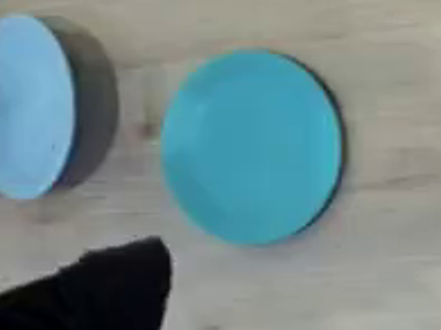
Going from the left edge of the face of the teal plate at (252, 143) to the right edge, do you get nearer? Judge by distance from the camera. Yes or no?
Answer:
yes
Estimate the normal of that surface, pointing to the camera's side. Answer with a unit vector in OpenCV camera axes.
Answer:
[-0.45, 0.01, -0.90]
